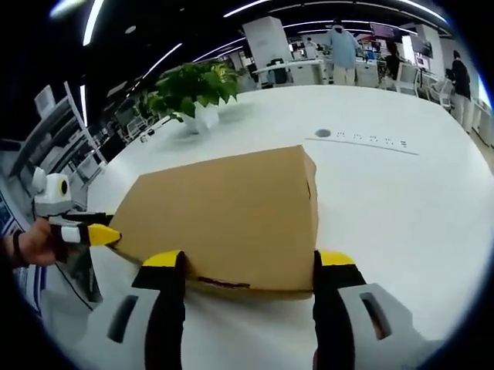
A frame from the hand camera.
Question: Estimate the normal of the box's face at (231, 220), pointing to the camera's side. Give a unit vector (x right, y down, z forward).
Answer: (-0.32, -0.66, -0.68)

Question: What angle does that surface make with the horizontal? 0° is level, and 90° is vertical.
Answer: 3°

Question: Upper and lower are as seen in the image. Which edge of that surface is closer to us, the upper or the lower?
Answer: The lower edge

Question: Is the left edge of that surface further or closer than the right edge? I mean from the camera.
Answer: Further

